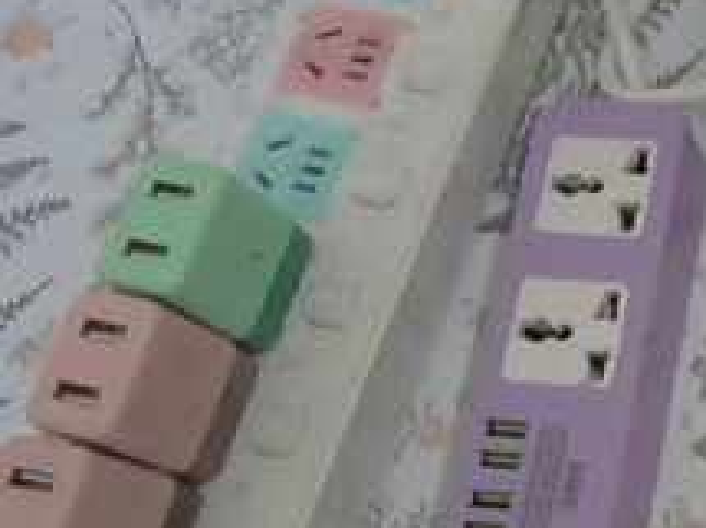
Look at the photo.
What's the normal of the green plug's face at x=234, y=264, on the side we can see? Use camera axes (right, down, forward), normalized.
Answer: x=0.81, y=0.14, z=-0.57
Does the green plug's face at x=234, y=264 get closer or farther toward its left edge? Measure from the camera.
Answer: closer
